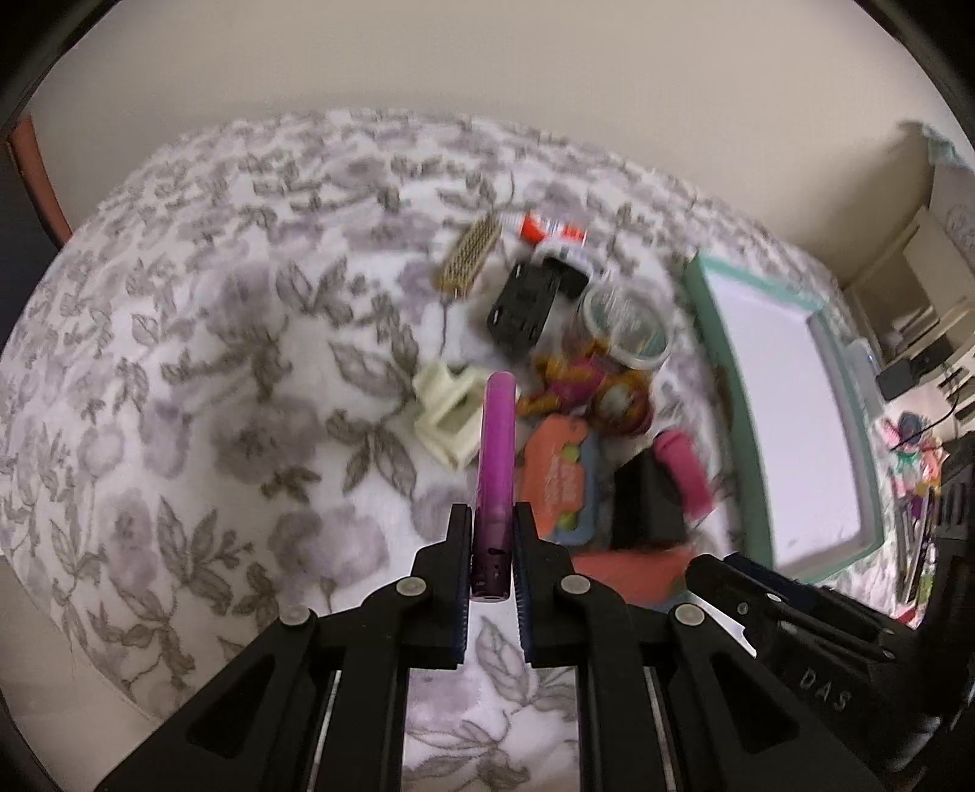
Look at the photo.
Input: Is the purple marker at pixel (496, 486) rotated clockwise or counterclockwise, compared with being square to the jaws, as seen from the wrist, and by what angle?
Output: CW by 4°
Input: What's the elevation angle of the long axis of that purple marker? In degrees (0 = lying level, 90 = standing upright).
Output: 6°
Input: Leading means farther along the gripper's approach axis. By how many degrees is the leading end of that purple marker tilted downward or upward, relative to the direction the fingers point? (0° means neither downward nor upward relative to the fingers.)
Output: Up by 58°
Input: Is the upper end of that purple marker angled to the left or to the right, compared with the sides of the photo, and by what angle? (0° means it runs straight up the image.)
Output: Right by 3°
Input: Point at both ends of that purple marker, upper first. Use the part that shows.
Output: (501, 371) and (489, 602)
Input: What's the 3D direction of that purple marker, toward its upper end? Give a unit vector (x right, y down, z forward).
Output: x=0.05, y=-0.94, z=0.35
